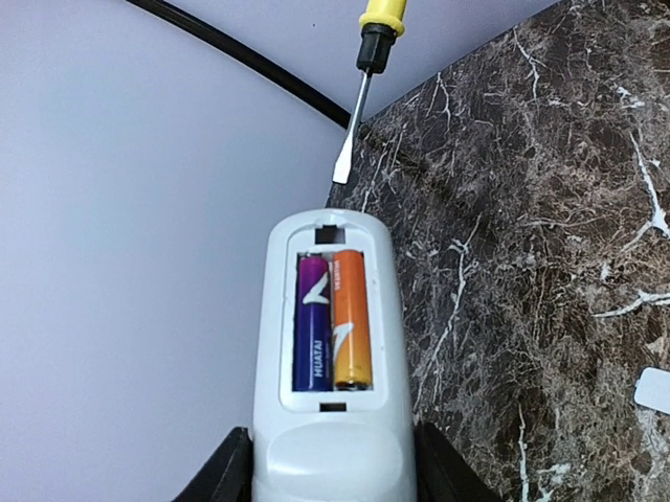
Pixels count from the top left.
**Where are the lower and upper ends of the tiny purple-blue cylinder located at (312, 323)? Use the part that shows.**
(313, 390) and (311, 256)

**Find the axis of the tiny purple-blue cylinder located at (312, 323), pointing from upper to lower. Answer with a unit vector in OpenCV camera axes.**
x=0.04, y=0.81, z=-0.58

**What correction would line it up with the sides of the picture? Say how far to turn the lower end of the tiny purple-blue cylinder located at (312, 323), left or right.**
Turn it left by 1°.

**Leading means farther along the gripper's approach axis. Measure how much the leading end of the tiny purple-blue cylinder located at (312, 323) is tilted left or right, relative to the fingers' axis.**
Left by 1°.

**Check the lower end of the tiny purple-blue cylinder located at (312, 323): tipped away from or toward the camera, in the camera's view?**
Toward.

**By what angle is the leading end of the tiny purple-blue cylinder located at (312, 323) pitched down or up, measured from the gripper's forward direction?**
Up by 31°.

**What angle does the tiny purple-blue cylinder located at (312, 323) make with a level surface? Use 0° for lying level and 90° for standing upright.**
6°.

